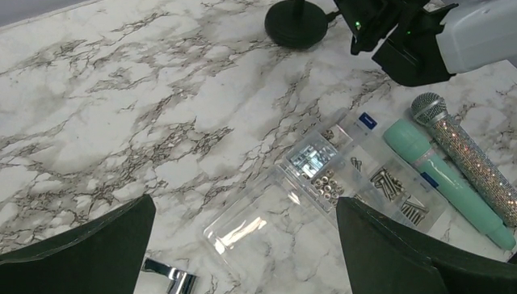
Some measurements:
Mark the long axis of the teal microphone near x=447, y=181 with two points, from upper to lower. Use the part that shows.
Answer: x=393, y=124 and x=512, y=248
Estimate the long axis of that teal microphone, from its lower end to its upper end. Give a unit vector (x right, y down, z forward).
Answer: [-0.65, -0.74, 0.20]
